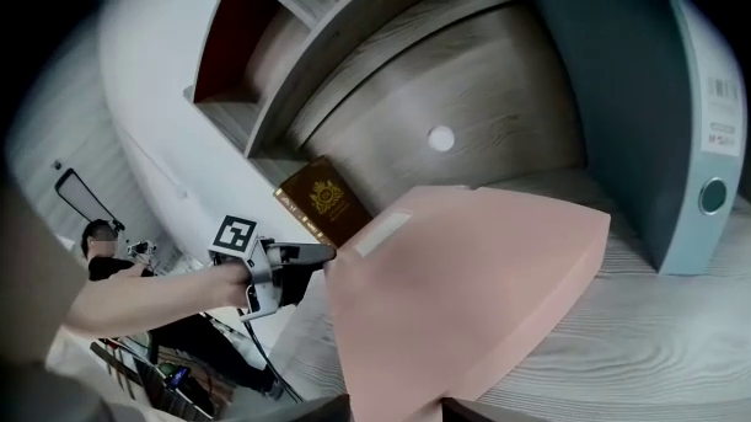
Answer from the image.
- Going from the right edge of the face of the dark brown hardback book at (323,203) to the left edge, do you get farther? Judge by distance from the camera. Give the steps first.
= Normal (right, down, forward): (0.69, -0.30, -0.66)
Result: Nope.
